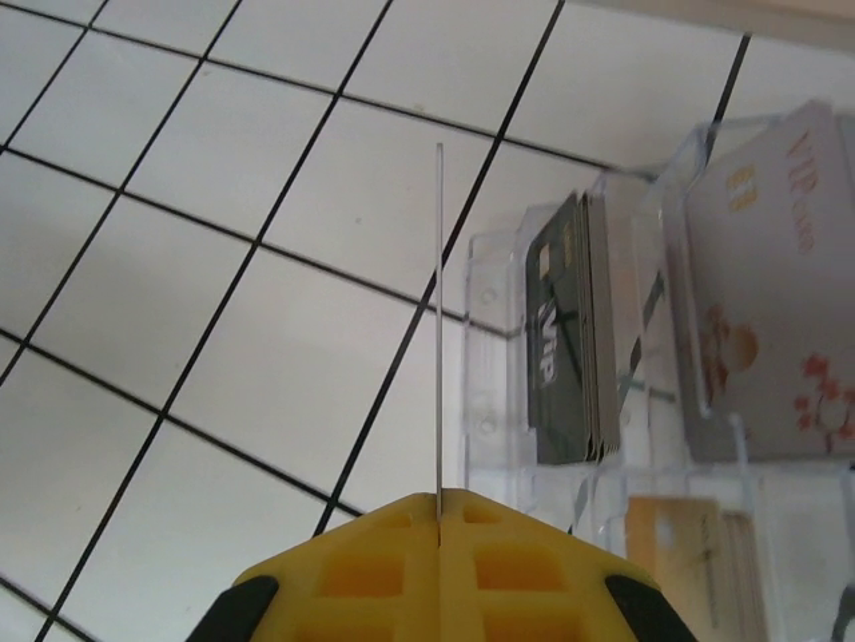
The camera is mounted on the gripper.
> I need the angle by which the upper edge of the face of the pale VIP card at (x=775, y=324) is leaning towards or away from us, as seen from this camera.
Away by 12°.
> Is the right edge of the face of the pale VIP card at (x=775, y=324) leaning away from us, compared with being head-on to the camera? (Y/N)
N
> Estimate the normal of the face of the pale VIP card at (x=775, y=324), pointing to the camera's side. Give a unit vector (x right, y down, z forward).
x=-0.88, y=-0.19, z=-0.44
